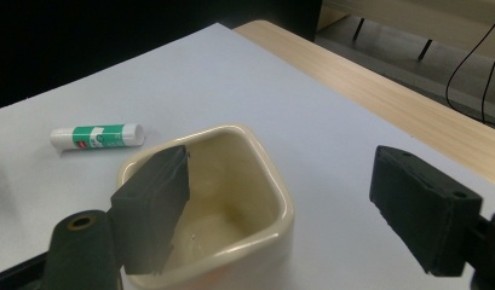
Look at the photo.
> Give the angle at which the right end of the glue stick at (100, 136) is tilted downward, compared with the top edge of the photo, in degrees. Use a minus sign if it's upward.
-4
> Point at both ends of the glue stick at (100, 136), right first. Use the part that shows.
(143, 133) and (50, 140)
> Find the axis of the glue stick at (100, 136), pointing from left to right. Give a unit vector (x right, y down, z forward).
x=1.00, y=-0.07, z=-0.06
